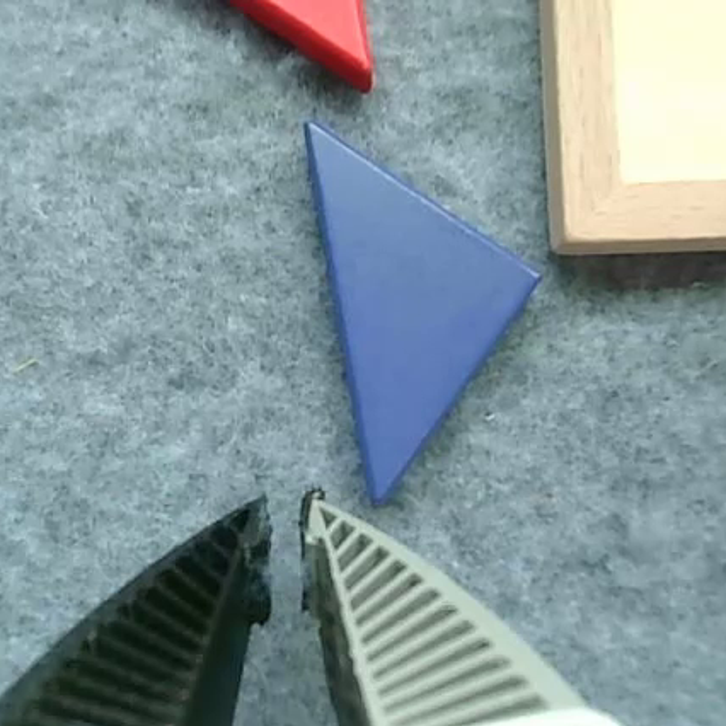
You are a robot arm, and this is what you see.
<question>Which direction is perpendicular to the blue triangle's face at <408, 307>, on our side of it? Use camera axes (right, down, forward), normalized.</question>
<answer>(0.01, -0.10, -0.99)</answer>
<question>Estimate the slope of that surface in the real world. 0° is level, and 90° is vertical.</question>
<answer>2°</answer>
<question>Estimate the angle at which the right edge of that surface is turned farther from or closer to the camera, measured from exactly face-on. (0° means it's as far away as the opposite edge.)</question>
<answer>farther by 4°</answer>
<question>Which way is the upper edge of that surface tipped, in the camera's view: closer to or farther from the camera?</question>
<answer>farther</answer>
